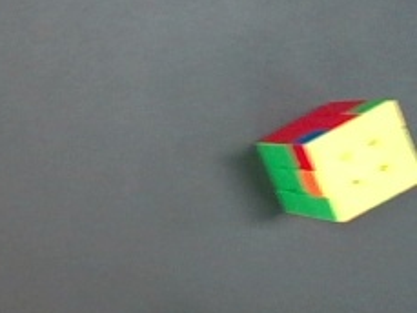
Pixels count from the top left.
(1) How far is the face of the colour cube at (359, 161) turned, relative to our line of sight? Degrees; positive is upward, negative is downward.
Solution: -5
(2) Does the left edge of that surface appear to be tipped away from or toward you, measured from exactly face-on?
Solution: toward
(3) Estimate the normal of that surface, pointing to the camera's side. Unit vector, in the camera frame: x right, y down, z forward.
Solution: x=0.43, y=0.05, z=-0.90
